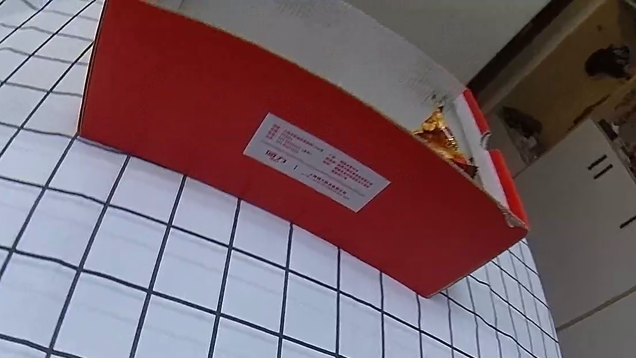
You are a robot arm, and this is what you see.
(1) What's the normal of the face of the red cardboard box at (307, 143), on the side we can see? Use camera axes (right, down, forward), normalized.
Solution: x=-0.10, y=0.65, z=-0.75
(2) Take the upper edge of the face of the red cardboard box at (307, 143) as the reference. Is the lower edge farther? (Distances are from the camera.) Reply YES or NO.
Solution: YES
